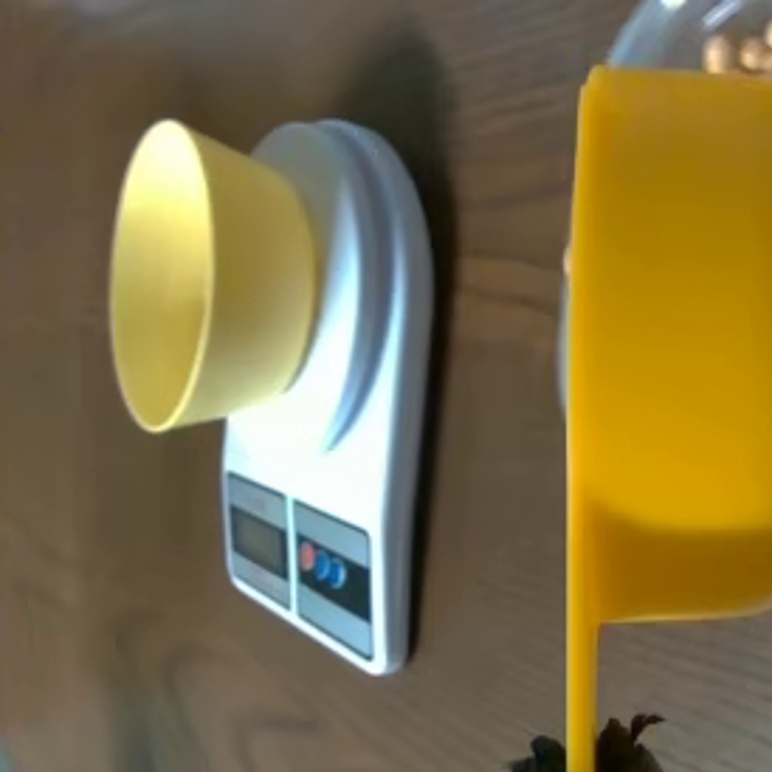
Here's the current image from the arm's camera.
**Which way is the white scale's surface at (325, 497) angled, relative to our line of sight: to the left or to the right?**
Left

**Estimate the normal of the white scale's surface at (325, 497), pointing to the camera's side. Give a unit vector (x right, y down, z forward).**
[-0.85, 0.06, -0.52]

